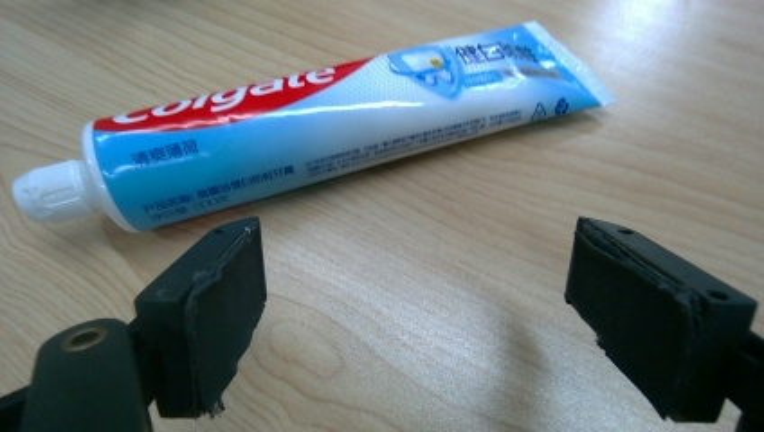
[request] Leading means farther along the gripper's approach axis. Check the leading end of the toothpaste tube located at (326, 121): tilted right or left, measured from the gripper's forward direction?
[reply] right
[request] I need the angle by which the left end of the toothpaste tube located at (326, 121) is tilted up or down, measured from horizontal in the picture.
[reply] 15 degrees down
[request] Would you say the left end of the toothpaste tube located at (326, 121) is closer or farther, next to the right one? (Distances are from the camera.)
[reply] closer
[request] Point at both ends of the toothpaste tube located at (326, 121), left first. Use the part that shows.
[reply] (17, 203) and (605, 48)
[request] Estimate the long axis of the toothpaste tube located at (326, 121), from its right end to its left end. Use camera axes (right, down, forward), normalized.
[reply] (-0.90, 0.32, -0.31)
